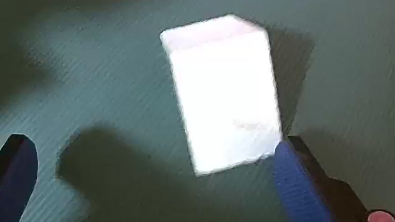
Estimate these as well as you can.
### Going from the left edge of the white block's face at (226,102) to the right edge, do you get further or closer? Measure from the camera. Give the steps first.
Normal (right, down, forward): (0.17, 0.38, -0.91)
Result: further

